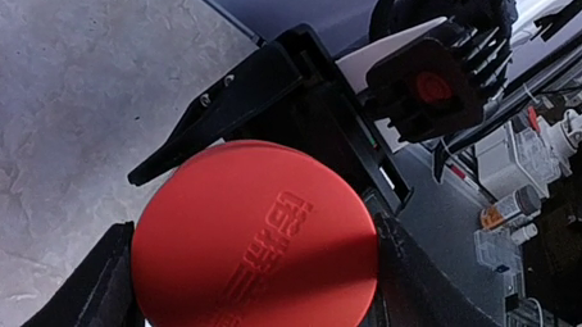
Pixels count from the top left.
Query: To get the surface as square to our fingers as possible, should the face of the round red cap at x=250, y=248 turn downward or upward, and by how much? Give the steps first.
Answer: Normal (right, down, forward): [0.12, 0.13, -0.98]
Fingers: [-0.08, -0.70, 0.71]
Result: turn it 37 degrees down
